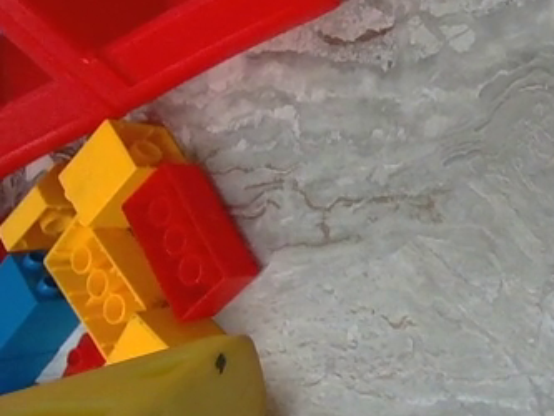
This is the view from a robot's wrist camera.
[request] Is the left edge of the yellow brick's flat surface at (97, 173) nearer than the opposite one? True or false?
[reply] false
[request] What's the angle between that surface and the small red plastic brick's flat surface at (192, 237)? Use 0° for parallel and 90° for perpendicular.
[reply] 2 degrees
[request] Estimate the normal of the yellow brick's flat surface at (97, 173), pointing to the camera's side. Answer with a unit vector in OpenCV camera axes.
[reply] x=-0.64, y=0.01, z=-0.77
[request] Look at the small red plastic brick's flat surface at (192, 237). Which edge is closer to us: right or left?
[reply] right
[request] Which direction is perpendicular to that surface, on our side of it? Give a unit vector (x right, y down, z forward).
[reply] x=-0.63, y=-0.02, z=-0.78
